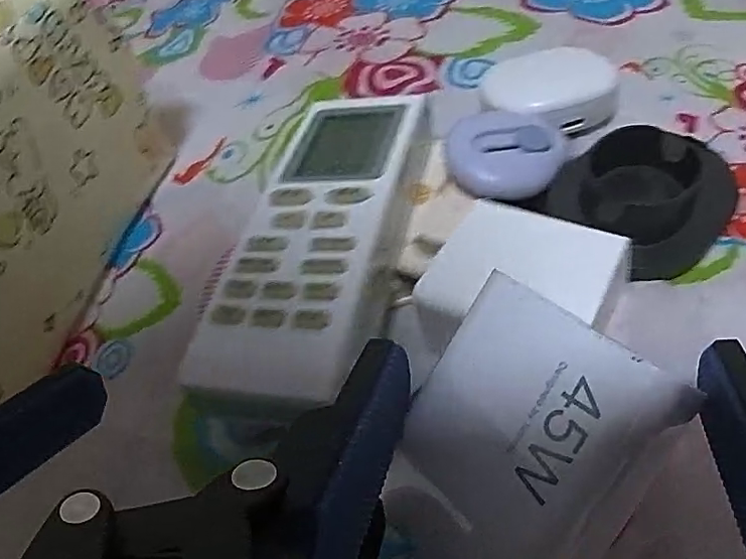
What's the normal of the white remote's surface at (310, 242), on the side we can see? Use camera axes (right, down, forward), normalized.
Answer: (-0.26, -0.65, -0.71)
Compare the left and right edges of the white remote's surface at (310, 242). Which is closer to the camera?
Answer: the right edge
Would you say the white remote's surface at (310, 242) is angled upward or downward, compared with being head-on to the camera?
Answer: upward
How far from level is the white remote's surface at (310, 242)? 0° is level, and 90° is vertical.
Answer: 1 degree
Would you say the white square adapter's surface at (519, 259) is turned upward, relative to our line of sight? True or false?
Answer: true
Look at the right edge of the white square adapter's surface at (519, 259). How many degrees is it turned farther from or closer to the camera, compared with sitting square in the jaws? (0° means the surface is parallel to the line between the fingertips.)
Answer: closer to the camera by 1 degree
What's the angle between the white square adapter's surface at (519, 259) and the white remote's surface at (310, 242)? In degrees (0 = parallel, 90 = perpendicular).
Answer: 3 degrees
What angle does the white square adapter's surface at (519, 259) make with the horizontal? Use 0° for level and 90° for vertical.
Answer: 2 degrees
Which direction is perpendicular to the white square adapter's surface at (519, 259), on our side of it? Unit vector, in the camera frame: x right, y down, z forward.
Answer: (-0.22, -0.64, -0.74)
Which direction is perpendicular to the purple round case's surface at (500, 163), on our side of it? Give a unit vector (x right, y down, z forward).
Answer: (-0.22, -0.57, -0.79)
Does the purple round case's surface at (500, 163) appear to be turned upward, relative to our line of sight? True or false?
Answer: true
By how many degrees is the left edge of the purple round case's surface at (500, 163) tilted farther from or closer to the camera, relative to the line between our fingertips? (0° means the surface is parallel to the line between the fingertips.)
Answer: 0 degrees
